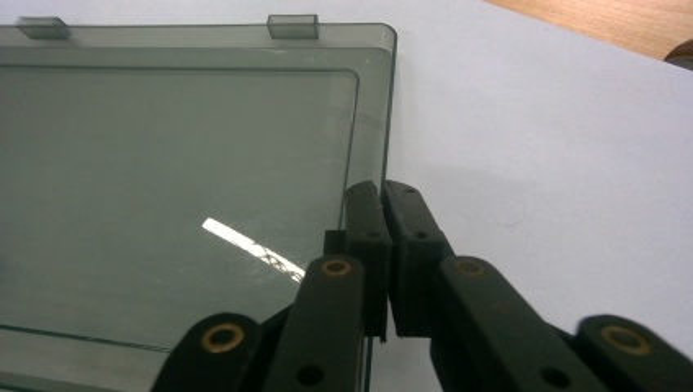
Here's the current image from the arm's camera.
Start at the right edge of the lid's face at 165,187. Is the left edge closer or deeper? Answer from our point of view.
deeper
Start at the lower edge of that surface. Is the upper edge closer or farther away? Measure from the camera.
farther away
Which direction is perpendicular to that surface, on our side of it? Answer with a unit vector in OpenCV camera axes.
x=-0.11, y=-0.25, z=-0.96
